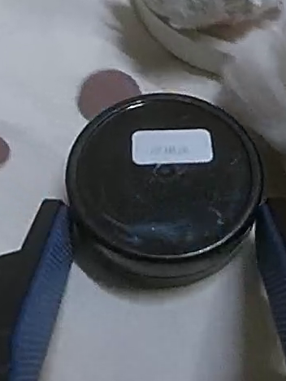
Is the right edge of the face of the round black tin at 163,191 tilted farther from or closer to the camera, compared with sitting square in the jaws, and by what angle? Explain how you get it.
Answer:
Normal (right, down, forward): [-0.05, -0.40, -0.91]
Line between the fingertips: [1.00, 0.01, -0.02]
Result: 2° closer
